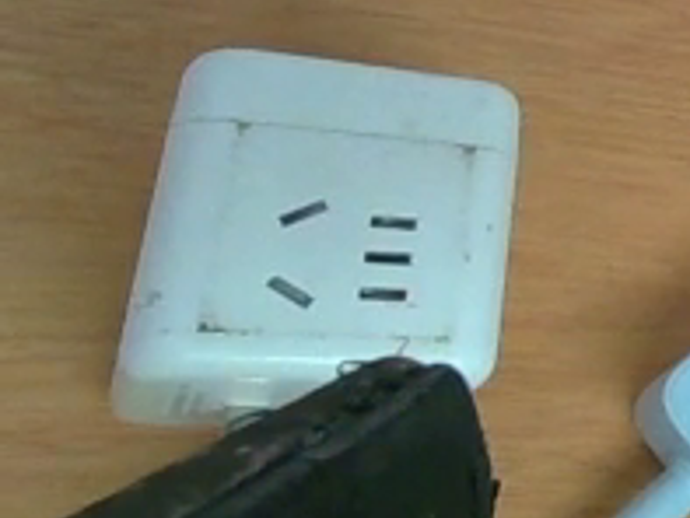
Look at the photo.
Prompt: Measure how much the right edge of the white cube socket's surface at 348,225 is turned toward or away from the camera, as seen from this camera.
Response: Away by 7 deg

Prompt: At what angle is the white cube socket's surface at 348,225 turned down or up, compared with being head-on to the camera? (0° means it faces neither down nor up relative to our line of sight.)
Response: Up by 15 deg

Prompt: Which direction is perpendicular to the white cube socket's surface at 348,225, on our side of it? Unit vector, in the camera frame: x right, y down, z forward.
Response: (0.11, -0.23, -0.97)

